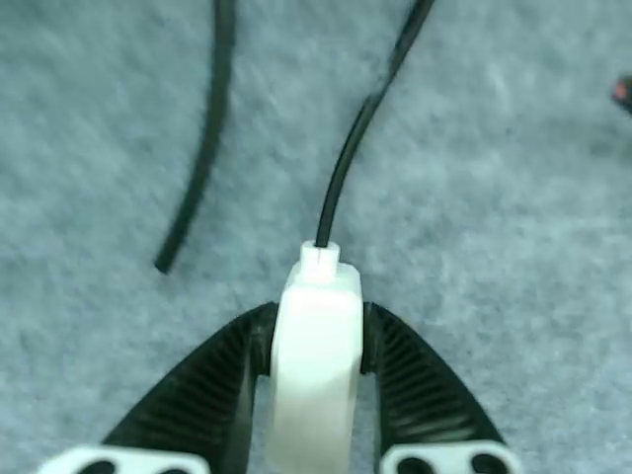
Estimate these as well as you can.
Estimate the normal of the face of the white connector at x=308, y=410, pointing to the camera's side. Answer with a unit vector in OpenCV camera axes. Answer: (-0.08, 0.13, -0.99)
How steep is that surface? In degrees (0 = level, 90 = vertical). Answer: 15 deg.
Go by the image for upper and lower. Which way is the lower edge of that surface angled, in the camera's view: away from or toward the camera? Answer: Away.
